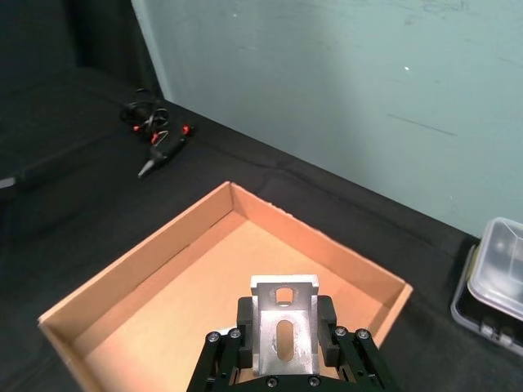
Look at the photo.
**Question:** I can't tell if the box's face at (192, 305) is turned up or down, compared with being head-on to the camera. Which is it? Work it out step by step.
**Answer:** Normal (right, down, forward): (-0.02, -0.72, -0.69)
Result: Up

